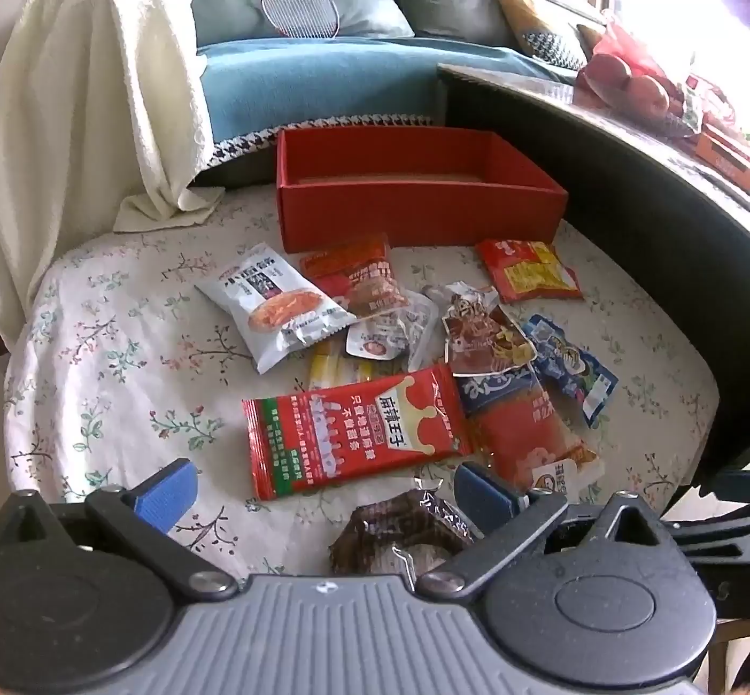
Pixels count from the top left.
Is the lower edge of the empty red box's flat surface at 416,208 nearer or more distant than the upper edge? More distant
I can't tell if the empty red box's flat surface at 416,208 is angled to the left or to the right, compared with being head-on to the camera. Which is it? To the right
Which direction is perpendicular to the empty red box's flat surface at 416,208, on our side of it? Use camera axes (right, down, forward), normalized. (0.17, 0.74, -0.65)
